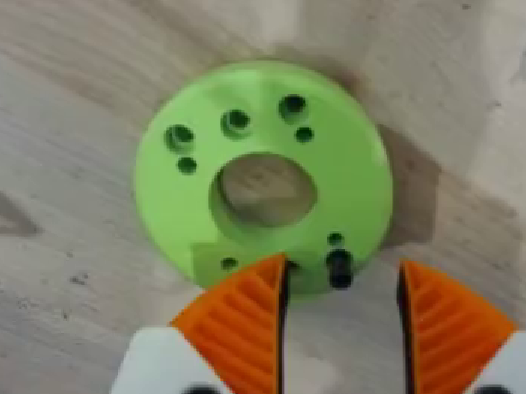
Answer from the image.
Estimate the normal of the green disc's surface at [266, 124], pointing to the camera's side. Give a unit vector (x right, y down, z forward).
x=-0.09, y=0.42, z=-0.91
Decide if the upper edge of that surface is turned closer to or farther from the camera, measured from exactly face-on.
Closer to the camera.
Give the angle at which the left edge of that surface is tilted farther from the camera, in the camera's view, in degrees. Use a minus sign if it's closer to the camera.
5
